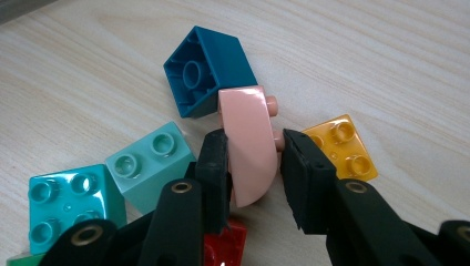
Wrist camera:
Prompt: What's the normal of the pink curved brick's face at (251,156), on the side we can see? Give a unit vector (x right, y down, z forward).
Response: (0.06, -0.08, -0.99)

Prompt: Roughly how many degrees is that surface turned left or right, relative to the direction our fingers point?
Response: 3 degrees right

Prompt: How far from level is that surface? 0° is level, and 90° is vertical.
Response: 8 degrees

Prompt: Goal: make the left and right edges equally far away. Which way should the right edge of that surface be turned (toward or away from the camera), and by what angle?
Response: turn it 7 degrees toward the camera

